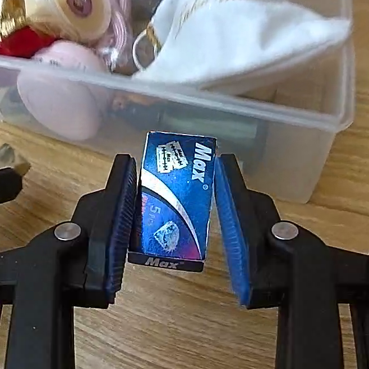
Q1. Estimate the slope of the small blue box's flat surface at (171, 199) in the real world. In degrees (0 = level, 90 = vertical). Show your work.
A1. Normal (right, down, forward): (0.04, -0.32, -0.95)
Up: (-0.13, -0.52, -0.85)
Result: 16 degrees

